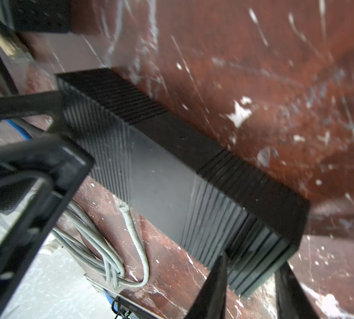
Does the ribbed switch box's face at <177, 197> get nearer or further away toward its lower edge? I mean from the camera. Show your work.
Normal (right, down, forward): x=-0.68, y=0.44, z=-0.59
Result: further away

